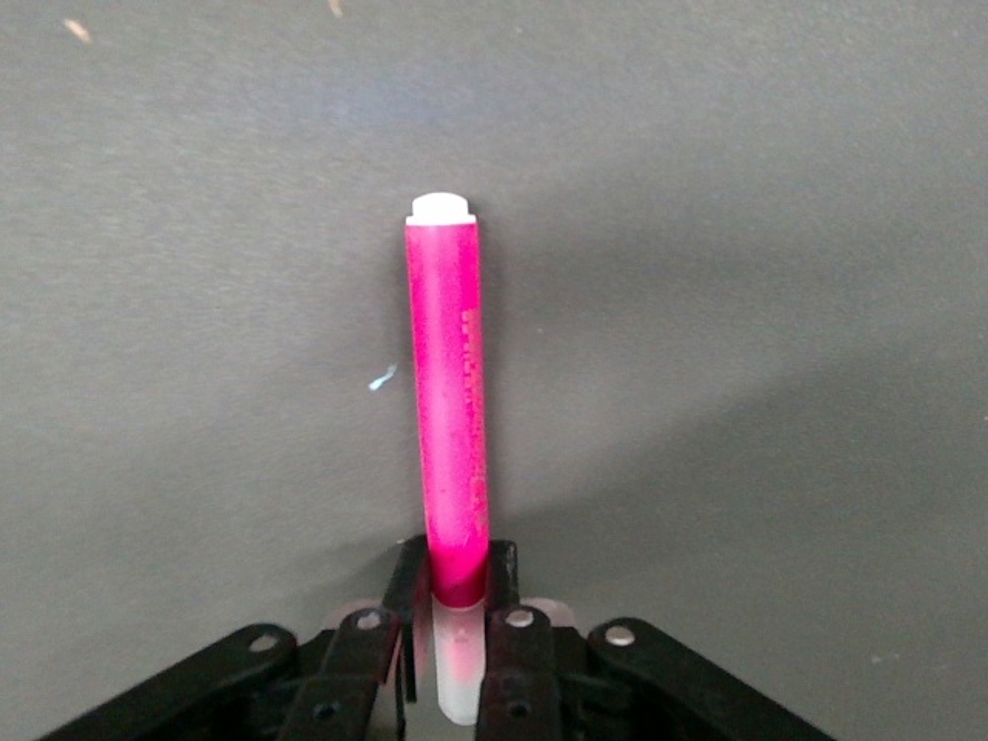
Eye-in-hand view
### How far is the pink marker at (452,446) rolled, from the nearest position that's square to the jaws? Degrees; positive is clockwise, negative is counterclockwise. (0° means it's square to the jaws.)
0

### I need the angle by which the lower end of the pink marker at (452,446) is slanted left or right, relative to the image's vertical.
right by 3°

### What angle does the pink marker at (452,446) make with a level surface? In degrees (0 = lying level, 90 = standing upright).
2°

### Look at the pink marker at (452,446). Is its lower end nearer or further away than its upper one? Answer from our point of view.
further away

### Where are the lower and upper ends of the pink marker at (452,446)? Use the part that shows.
(465,723) and (440,193)

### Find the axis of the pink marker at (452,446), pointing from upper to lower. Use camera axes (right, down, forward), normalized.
[0.03, 0.97, 0.25]

